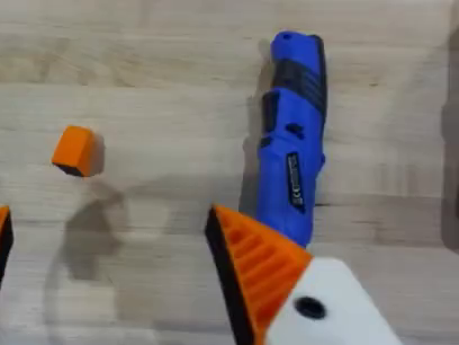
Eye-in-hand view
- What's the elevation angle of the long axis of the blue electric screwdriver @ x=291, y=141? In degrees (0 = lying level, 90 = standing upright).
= 4°
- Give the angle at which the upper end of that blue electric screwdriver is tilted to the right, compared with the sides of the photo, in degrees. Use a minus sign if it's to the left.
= 6
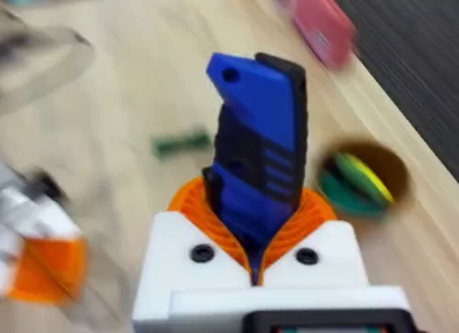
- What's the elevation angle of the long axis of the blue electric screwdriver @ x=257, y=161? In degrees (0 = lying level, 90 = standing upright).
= 54°
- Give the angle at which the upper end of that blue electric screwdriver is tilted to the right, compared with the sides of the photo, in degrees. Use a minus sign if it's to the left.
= 4
